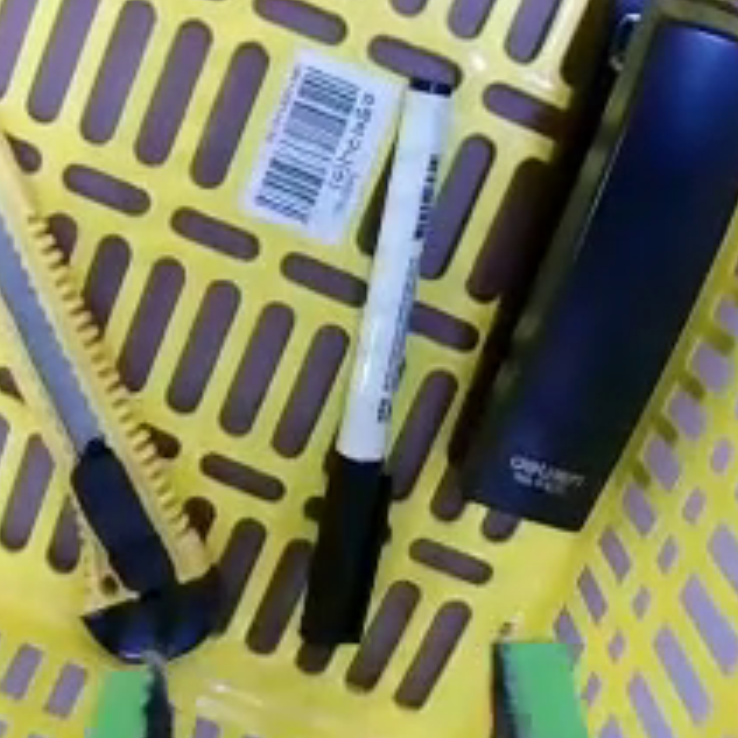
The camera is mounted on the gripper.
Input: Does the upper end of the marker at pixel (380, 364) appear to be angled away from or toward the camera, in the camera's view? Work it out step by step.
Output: Ends: upper (426, 82); lower (329, 645)
Axis, lower to upper (right, down, forward): x=0.16, y=-0.95, z=-0.27
Result: toward
